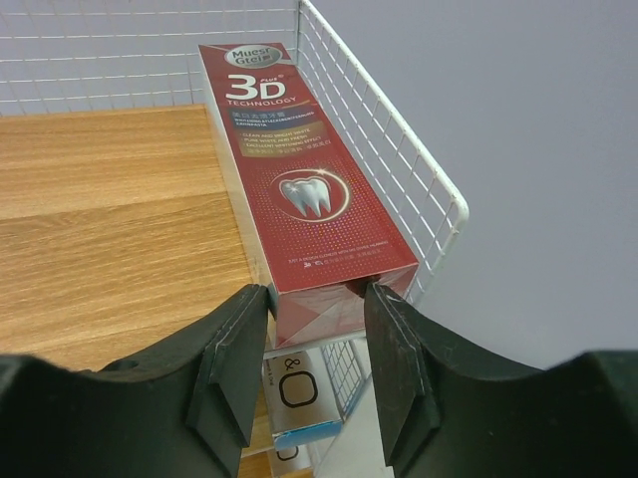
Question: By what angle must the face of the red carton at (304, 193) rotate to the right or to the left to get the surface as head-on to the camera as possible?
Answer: Turn it 6 degrees to the left.

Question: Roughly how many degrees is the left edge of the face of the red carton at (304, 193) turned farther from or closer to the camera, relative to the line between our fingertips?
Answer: 5 degrees closer to the camera.

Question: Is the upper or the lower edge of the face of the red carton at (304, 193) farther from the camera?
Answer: The upper edge.

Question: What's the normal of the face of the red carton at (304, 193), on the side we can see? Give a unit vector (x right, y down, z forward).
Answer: [0.10, -0.68, -0.73]

